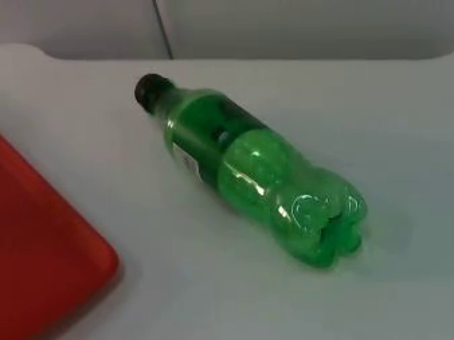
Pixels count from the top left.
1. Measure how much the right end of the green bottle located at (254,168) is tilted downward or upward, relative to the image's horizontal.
39 degrees downward
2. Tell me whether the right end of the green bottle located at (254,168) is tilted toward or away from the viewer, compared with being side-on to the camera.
Toward the viewer
